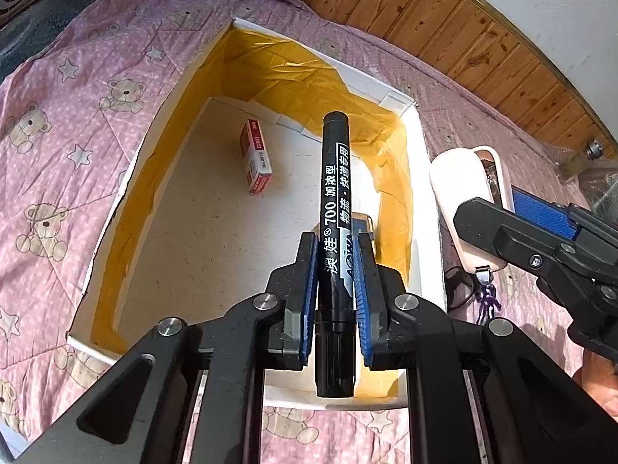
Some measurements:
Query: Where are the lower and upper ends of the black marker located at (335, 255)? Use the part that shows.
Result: (335, 397) and (336, 111)
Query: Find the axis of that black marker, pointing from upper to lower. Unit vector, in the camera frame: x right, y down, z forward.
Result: (-0.05, 0.90, -0.43)
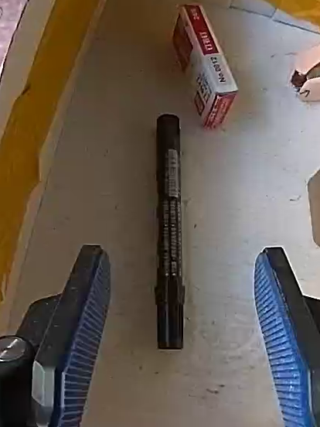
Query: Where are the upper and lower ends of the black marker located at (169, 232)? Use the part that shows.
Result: (168, 114) and (171, 349)
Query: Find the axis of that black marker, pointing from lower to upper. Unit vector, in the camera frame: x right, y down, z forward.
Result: (0.00, -0.96, 0.29)
